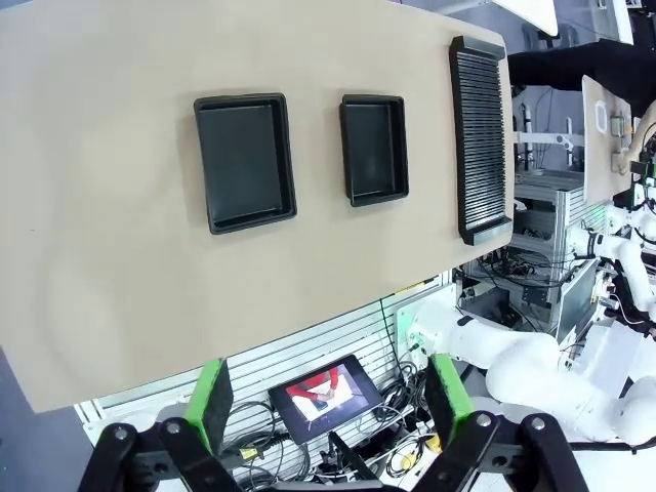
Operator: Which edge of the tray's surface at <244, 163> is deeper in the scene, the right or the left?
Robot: right
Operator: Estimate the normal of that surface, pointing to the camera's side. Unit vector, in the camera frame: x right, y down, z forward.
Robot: (0.54, 0.21, -0.82)
